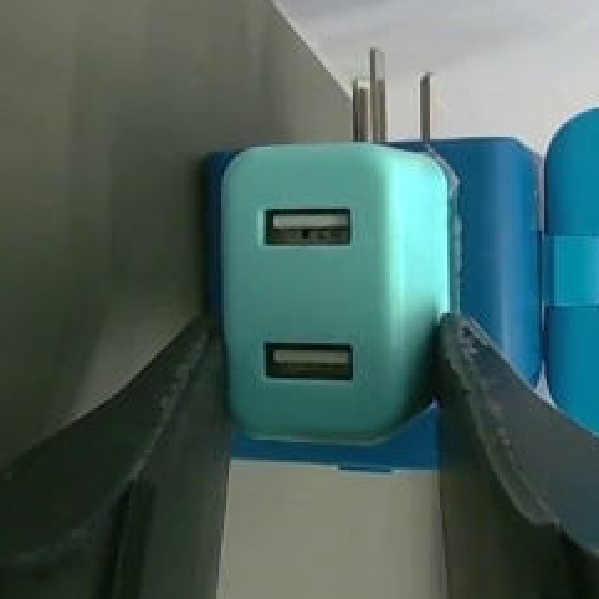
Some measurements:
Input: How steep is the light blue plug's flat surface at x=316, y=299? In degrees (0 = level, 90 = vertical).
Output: 84 deg
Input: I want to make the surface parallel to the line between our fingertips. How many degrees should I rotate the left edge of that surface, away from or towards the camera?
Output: Turn it towards the camera by 11 deg
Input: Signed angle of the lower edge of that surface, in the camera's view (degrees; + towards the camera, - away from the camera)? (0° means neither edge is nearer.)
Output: -5
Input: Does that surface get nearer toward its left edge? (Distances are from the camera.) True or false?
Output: False
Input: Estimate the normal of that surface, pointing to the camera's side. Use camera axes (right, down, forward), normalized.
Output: [-0.23, 0.09, -0.97]
